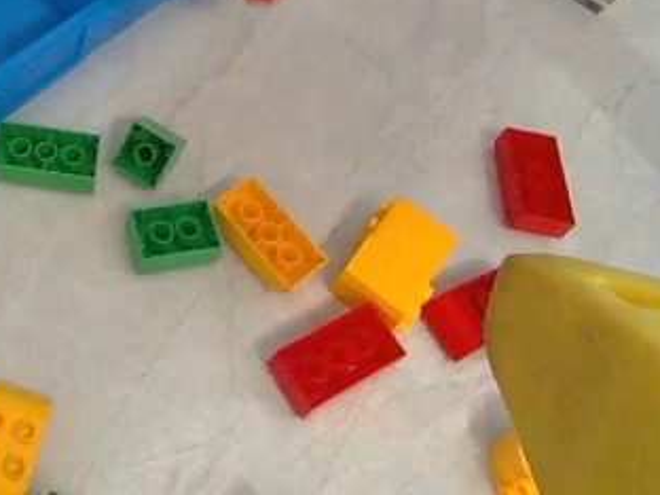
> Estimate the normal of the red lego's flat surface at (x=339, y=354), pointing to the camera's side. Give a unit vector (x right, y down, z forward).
[0.31, -0.28, -0.91]
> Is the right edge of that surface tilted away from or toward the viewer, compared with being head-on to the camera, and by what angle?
19° away from the viewer
